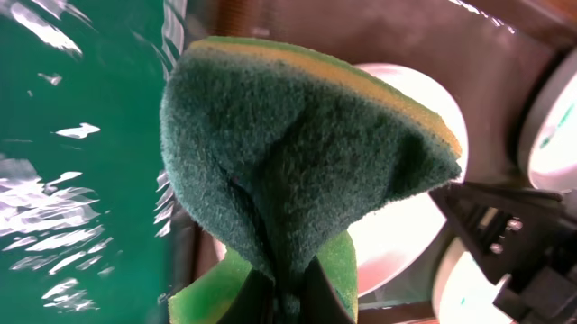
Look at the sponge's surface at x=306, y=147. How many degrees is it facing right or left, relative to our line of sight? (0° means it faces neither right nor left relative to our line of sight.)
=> 5° right
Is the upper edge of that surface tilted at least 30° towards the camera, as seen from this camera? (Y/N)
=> N
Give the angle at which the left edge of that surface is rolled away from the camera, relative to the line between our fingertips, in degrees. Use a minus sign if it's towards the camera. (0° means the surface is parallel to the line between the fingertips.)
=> -1
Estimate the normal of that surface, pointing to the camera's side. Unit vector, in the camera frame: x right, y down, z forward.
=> [0.02, 0.37, -0.93]
